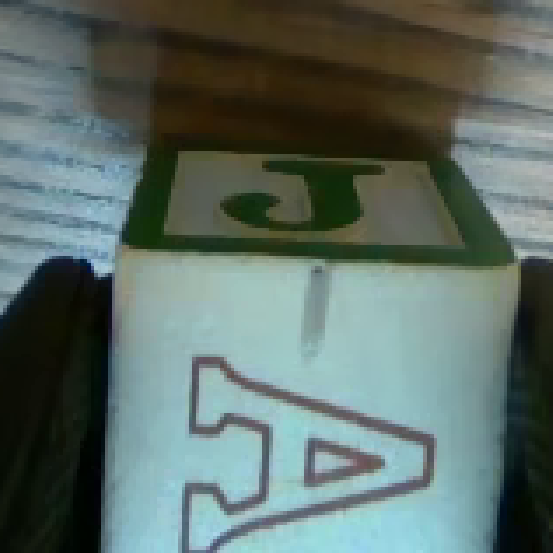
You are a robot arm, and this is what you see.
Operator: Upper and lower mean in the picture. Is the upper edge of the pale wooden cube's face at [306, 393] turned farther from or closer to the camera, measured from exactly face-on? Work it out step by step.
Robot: Normal (right, down, forward): x=0.04, y=0.32, z=-0.95
Result: closer
